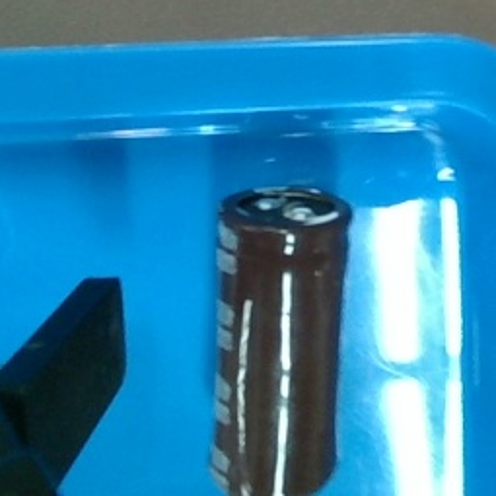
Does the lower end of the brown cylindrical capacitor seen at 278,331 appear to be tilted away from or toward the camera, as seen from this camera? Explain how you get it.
Ends: lower 270,495; upper 285,186
Axis, upper to lower (right, down, forward): (-0.02, 0.94, 0.35)
Result: Away
